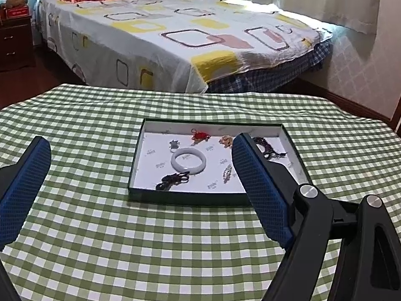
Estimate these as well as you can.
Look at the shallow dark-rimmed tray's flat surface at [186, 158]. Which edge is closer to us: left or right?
left
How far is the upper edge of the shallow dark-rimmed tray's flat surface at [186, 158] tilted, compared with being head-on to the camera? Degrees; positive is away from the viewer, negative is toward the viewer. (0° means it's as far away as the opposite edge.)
48
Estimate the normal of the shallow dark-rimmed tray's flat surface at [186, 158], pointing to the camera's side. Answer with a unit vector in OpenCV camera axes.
[0.13, -0.76, -0.64]
